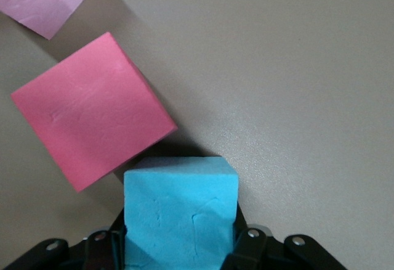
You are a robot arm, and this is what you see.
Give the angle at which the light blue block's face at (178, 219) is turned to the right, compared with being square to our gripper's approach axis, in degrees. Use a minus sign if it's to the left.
3
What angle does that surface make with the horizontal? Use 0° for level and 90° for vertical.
2°
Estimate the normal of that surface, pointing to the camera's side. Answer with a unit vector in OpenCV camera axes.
(0.06, 0.07, -1.00)
